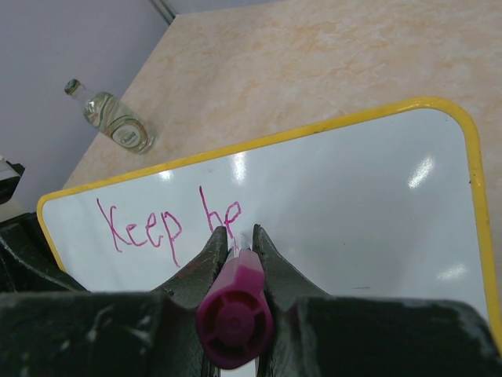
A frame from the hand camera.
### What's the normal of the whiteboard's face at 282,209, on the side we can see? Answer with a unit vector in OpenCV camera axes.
[-0.37, 0.28, -0.89]

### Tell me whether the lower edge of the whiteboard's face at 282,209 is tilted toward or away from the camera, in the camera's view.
Away from the camera

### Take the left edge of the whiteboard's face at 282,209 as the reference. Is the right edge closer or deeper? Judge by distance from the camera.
Closer

